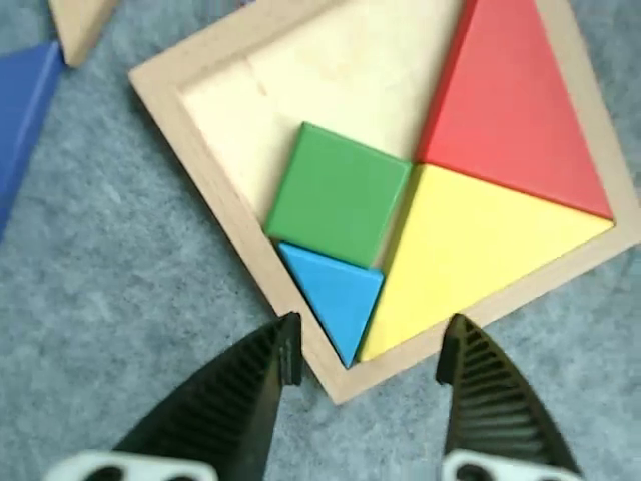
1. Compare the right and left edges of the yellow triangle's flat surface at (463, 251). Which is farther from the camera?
right
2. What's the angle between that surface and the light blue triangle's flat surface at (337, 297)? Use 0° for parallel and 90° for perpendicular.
0°
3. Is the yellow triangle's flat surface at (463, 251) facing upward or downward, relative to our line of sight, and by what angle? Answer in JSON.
{"direction": "down", "degrees": 16}
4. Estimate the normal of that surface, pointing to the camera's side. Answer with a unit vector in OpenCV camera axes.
(0.08, 0.23, -0.97)
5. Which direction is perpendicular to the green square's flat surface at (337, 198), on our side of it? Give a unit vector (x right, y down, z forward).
(0.06, 0.23, -0.97)
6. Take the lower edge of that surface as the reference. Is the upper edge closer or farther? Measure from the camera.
closer
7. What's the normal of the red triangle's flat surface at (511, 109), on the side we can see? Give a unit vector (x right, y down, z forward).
(0.09, 0.22, -0.97)
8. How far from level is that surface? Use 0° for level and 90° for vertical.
1°
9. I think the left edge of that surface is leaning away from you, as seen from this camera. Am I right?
no
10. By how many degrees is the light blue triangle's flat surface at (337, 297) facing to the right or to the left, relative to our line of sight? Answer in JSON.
{"direction": "right", "degrees": 7}
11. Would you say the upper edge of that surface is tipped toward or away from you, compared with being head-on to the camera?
toward
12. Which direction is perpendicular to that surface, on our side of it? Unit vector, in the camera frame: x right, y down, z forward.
(0.08, 0.23, -0.97)
